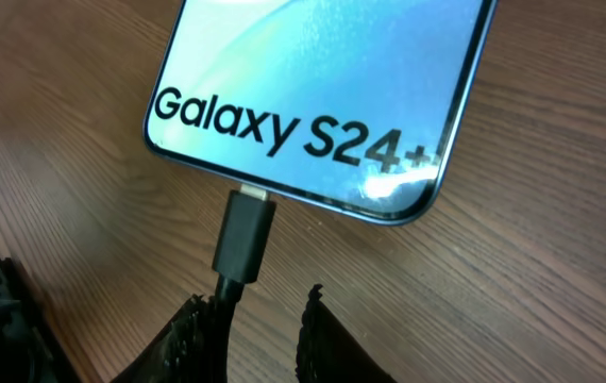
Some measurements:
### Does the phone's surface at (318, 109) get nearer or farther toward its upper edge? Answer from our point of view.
farther

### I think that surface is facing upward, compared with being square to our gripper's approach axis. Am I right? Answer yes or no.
yes

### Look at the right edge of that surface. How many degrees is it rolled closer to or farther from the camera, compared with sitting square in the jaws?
closer by 20°

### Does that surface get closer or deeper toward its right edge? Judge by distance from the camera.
closer

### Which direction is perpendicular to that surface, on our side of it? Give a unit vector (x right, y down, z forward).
[-0.24, -0.16, -0.96]

